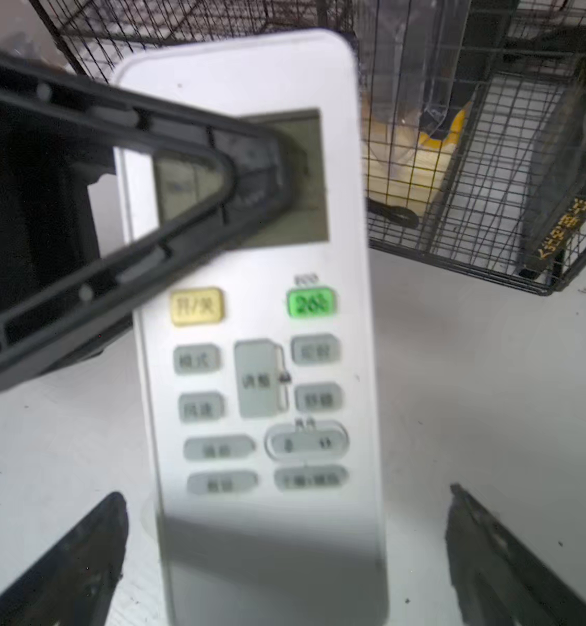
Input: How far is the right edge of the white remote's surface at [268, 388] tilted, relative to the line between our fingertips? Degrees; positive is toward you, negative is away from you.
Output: 3
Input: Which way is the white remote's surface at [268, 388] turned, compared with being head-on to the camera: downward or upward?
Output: down
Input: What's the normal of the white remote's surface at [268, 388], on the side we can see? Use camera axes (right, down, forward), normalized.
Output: (-0.03, 0.07, -1.00)
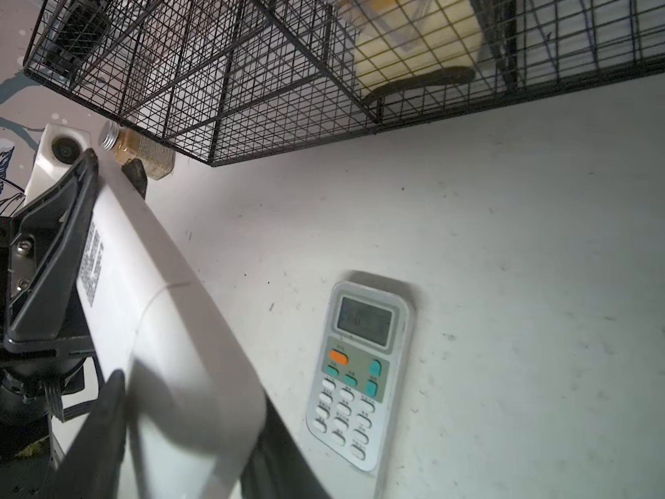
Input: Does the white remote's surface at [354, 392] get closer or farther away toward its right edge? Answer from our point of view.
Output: closer
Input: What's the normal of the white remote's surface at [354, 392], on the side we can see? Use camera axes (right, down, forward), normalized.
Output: (-0.49, -0.22, -0.84)
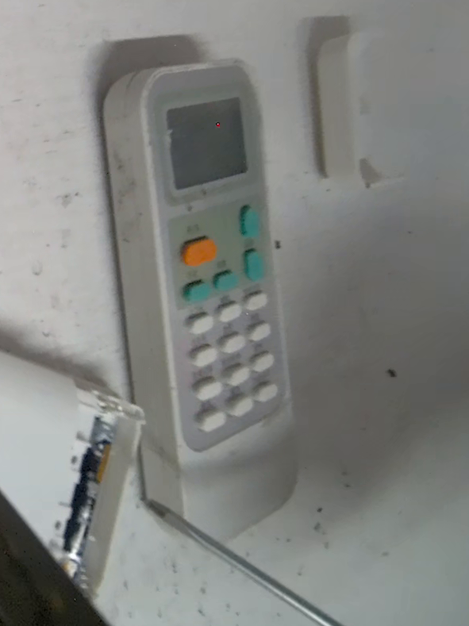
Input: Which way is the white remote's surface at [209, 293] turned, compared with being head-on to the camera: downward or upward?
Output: down
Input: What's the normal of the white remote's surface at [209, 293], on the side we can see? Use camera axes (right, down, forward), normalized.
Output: (0.86, 0.13, -0.49)
